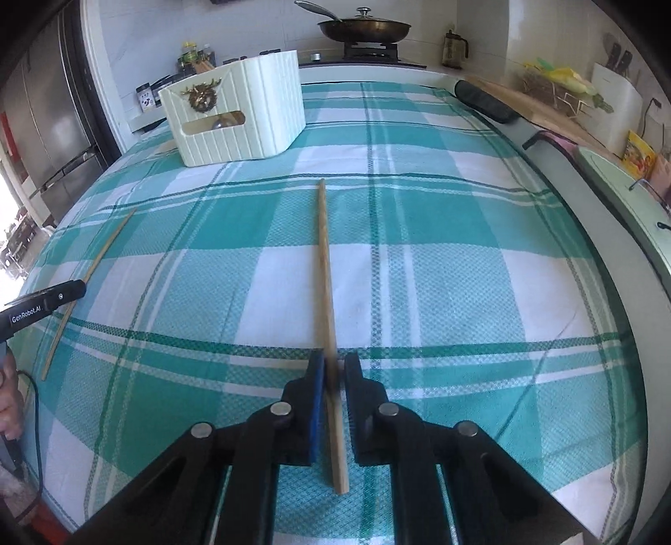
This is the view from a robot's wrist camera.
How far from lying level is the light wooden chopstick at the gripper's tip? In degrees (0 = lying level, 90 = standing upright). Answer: 1 degree.
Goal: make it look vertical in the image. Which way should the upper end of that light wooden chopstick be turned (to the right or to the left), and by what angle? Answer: Turn it right by 4 degrees.
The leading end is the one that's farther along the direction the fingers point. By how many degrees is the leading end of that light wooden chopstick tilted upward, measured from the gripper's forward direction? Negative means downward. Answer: 40
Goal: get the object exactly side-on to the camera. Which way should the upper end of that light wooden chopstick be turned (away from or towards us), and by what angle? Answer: Turn it towards us by 38 degrees.
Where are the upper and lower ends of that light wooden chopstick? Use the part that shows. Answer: 320,179 and 340,494
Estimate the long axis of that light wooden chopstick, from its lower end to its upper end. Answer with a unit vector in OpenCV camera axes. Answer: (-0.07, -0.77, 0.63)
